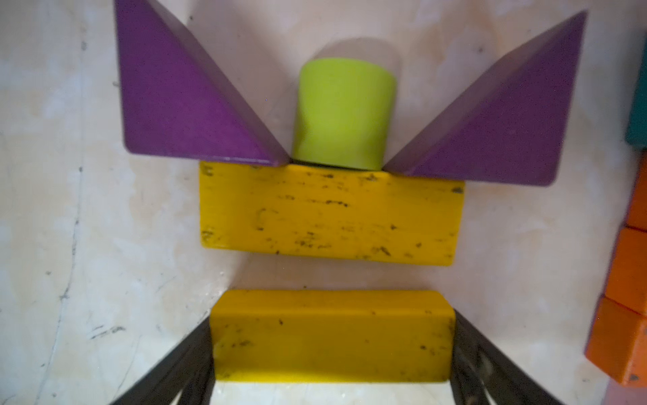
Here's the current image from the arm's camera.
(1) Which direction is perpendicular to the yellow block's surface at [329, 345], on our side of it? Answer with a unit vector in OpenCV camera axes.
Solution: [0.01, 0.11, -0.99]
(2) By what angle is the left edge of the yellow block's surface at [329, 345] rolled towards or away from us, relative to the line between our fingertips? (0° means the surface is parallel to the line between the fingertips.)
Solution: Towards by 1 degree
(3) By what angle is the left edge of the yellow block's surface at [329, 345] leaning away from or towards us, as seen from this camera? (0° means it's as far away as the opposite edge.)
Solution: Towards by 2 degrees
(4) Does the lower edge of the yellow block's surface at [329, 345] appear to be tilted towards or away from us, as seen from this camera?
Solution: Away
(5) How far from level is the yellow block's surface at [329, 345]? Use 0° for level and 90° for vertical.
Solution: 3 degrees
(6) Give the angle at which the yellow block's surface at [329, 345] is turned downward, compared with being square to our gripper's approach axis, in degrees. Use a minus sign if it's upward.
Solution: -21
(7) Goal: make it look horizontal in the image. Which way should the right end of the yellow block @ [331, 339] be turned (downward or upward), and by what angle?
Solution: Turn it down by 2 degrees
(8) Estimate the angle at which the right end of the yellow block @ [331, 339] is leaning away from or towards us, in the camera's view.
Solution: Away by 2 degrees
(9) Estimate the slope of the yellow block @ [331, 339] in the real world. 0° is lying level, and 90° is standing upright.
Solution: 0 degrees
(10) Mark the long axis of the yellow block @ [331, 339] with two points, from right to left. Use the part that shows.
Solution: [459, 333] and [205, 344]
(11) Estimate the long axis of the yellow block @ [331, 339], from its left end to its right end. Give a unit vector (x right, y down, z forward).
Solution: [1.00, -0.03, 0.01]
